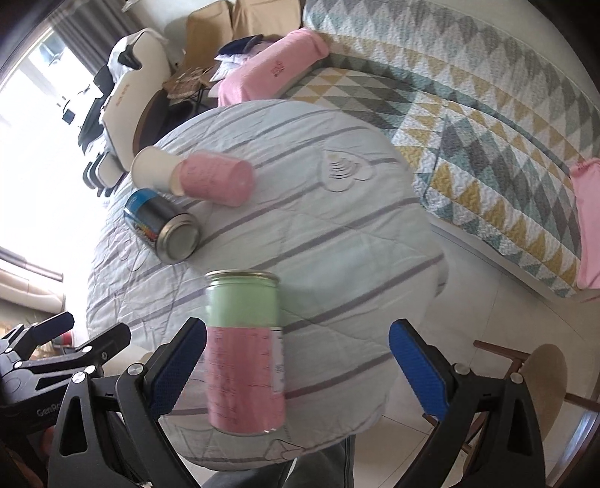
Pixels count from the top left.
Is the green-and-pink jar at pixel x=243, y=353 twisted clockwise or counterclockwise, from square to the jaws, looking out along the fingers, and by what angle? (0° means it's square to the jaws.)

3 deg counterclockwise

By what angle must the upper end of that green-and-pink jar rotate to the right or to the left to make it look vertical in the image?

turn it 2 deg to the right

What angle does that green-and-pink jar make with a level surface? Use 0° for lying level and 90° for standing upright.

2 deg

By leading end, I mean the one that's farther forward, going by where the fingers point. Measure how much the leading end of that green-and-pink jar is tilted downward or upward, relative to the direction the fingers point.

55 deg upward

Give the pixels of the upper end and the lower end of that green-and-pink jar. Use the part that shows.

x=243, y=269 and x=248, y=435

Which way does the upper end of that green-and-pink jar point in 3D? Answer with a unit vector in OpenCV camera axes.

[-0.05, -0.92, 0.40]

